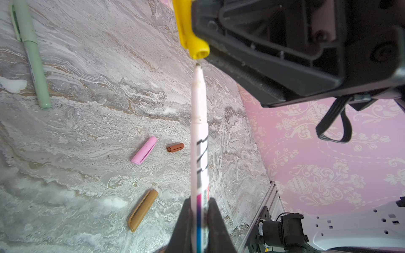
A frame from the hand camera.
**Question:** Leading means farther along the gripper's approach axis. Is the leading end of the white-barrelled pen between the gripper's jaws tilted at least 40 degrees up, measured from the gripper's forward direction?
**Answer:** Yes

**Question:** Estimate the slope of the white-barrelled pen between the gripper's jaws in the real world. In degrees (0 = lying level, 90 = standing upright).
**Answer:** 17 degrees

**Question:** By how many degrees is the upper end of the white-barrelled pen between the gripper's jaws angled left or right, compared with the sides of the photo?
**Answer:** 0 degrees

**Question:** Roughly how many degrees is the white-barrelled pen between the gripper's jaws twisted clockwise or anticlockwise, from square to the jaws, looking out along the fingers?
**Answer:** 0 degrees

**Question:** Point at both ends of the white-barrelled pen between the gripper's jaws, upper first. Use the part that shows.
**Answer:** (198, 63) and (200, 252)

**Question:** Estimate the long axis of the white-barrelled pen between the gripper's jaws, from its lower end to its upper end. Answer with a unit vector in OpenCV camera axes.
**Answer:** x=-0.01, y=-1.00, z=0.03

